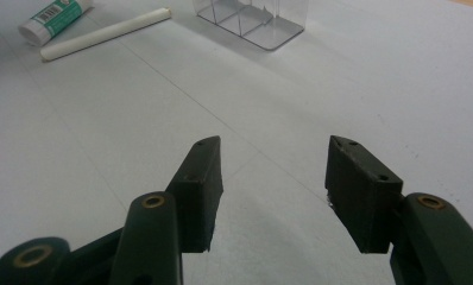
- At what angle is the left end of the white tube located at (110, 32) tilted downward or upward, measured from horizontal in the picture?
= 19 degrees downward
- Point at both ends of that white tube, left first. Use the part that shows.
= (41, 56) and (170, 12)
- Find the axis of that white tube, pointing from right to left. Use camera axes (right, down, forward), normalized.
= x=-0.86, y=0.46, z=-0.24
